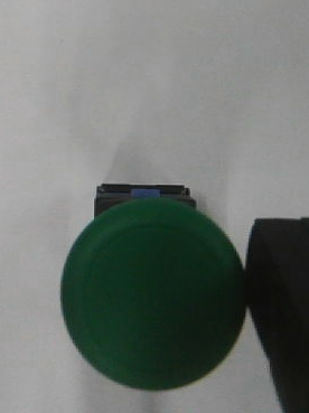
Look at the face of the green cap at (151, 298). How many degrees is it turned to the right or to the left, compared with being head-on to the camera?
0 degrees
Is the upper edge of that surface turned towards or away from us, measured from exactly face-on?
towards
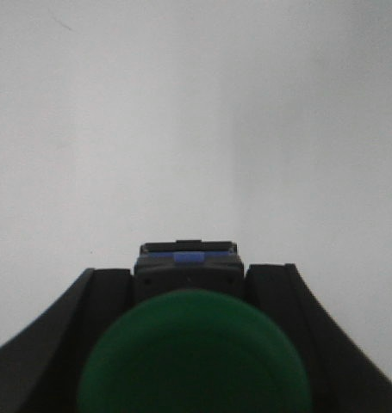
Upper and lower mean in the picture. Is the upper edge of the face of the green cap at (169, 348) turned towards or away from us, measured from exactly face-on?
away
